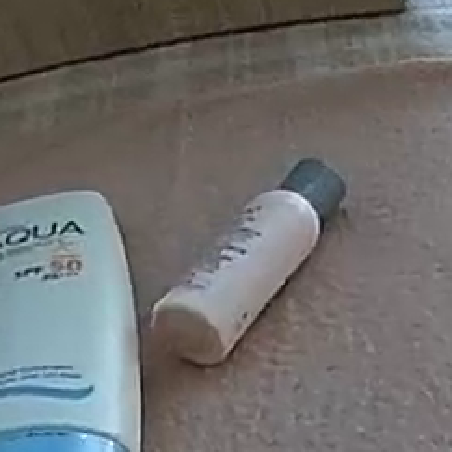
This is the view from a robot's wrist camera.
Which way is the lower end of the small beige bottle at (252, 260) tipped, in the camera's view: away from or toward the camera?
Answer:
toward the camera
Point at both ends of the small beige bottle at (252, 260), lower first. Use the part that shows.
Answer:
(171, 353) and (334, 169)
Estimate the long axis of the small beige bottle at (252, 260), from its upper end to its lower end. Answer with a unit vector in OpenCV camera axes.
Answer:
x=-0.50, y=0.57, z=-0.65
